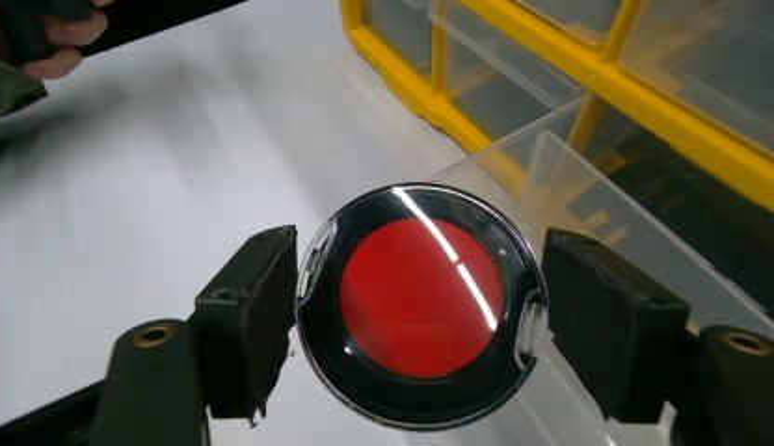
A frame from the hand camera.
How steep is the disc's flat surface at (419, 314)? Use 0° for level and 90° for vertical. 17°.
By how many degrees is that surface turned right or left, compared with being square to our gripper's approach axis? Left by 6°.
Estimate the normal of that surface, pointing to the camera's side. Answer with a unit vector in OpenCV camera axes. x=-0.06, y=-0.29, z=-0.95
